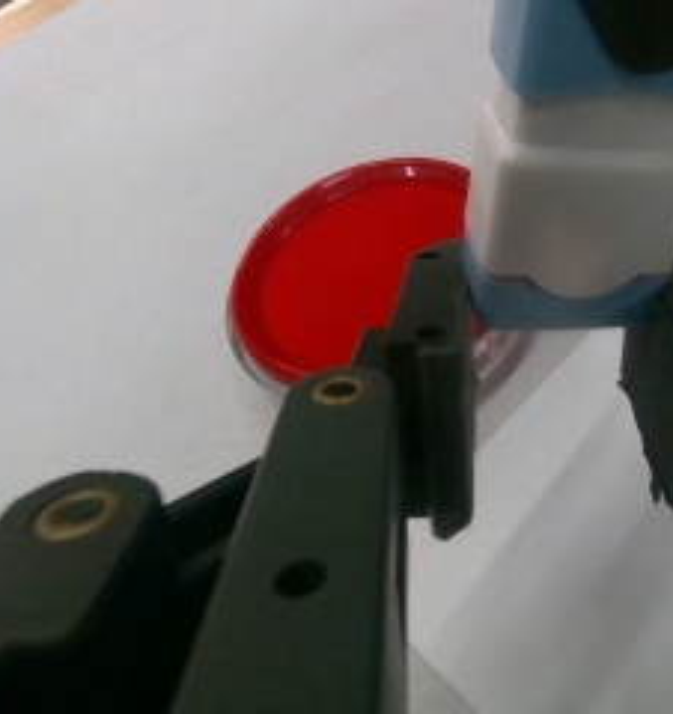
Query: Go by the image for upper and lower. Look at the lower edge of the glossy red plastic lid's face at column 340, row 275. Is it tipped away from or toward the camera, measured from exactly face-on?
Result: toward
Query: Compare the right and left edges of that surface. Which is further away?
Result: left
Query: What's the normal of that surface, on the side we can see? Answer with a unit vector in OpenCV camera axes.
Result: x=-0.35, y=-0.54, z=-0.77
